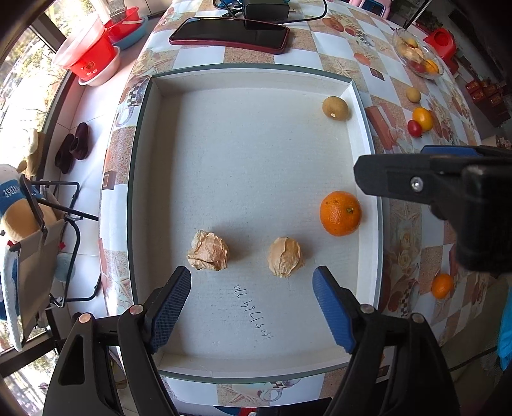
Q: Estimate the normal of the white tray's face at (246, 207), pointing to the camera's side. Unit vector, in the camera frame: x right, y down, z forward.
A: x=0.07, y=-0.11, z=-0.99
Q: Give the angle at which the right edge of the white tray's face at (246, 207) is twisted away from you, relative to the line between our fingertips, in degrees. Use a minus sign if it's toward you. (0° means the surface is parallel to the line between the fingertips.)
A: 2
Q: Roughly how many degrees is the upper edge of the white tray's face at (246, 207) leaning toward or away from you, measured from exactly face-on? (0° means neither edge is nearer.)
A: 6° away
